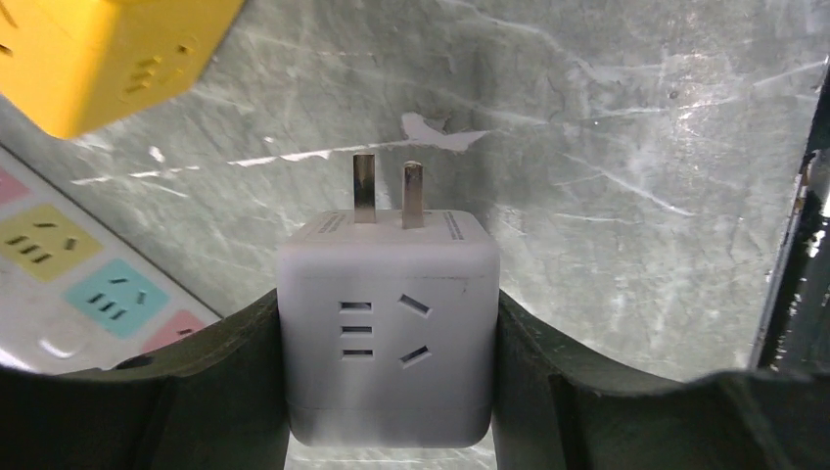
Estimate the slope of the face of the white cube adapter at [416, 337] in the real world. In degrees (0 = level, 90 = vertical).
22°
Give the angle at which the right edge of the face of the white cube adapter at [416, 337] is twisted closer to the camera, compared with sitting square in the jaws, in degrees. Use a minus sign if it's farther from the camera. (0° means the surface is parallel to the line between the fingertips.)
-1
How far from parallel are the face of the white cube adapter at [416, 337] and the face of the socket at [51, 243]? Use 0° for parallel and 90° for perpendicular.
72°
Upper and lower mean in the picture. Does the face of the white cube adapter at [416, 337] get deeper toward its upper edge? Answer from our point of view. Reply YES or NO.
NO
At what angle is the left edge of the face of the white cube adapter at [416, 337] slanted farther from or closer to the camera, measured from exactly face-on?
closer by 1°
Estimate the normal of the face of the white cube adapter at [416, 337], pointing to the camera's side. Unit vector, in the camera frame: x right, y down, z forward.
(0.01, 0.22, -0.97)
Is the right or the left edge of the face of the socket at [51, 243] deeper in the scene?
right
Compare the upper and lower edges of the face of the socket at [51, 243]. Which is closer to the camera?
lower
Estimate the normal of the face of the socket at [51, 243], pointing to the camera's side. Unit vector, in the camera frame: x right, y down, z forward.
(0.68, -0.58, -0.45)
